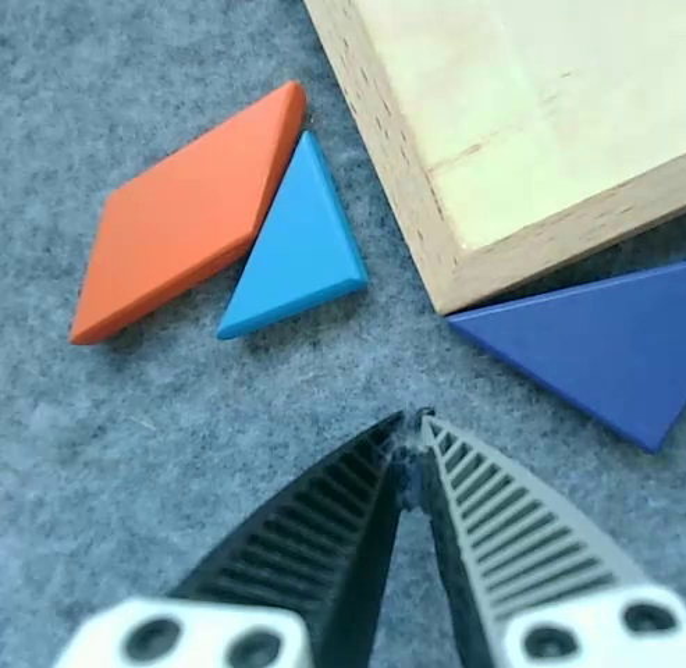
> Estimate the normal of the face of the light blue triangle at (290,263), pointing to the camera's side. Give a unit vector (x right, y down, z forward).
(-0.31, -0.07, -0.95)
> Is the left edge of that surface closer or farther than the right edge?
Farther.
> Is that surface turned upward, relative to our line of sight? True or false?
True.
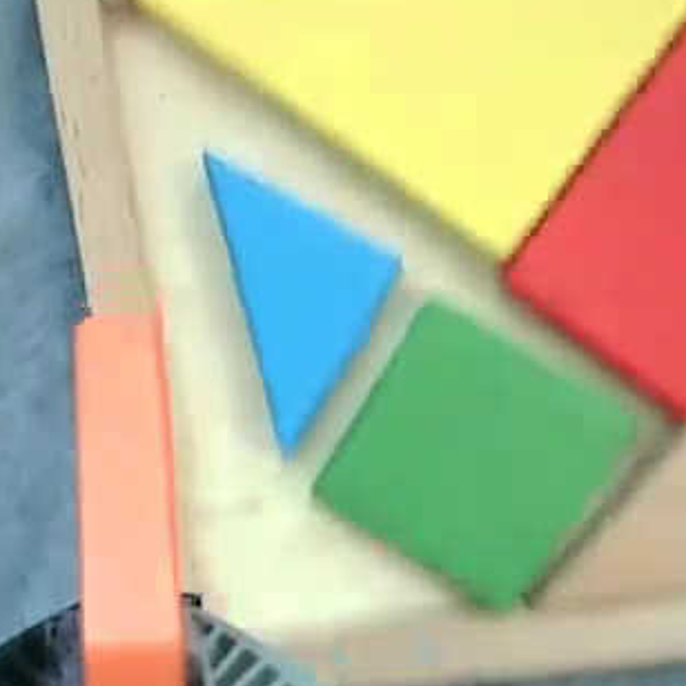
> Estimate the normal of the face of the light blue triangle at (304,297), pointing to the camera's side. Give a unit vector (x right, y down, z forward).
(0.00, 0.01, -1.00)
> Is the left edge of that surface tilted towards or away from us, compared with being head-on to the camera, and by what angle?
2° away from us.
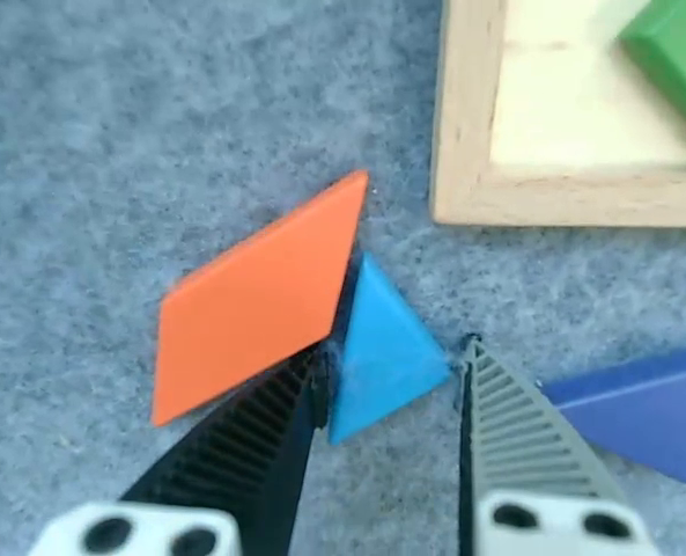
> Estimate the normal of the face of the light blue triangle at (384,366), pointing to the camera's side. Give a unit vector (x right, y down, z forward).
(0.02, 0.36, -0.93)
